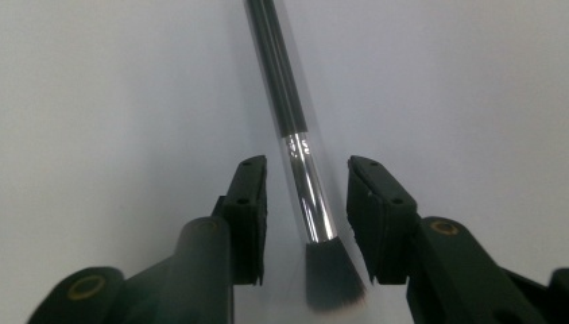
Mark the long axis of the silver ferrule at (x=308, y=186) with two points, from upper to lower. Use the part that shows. (x=293, y=134) and (x=324, y=241)
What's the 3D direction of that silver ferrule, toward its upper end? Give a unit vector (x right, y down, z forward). x=-0.27, y=-0.96, z=0.05
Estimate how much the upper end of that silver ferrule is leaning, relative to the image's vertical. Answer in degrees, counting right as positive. -16
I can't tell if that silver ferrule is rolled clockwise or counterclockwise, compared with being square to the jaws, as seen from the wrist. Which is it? counterclockwise
